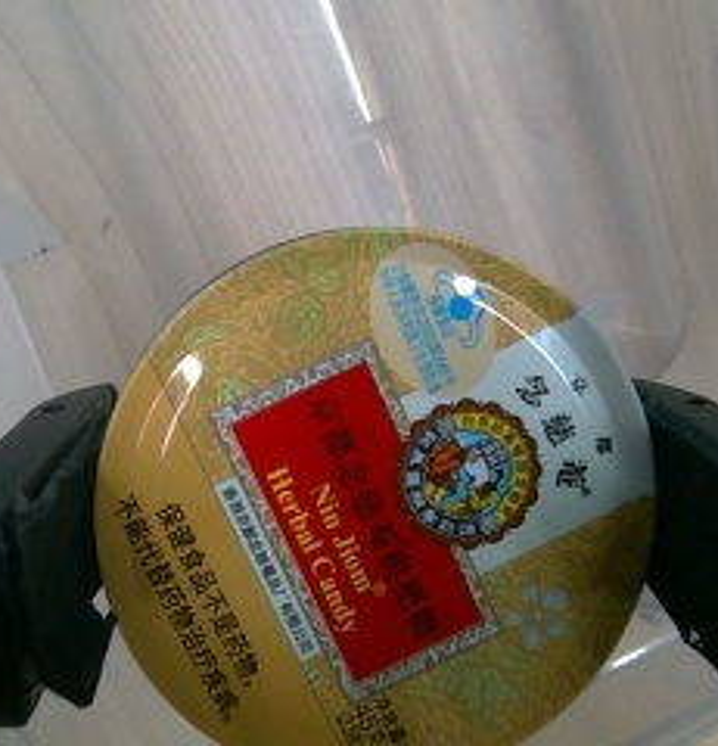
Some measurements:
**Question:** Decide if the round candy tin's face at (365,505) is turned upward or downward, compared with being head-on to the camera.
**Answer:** downward

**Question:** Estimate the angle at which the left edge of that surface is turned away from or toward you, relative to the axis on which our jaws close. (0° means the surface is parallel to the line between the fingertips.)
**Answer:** 3 degrees toward me

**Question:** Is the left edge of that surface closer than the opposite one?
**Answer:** yes

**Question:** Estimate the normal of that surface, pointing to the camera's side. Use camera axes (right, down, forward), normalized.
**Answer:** [0.13, 0.11, -0.99]

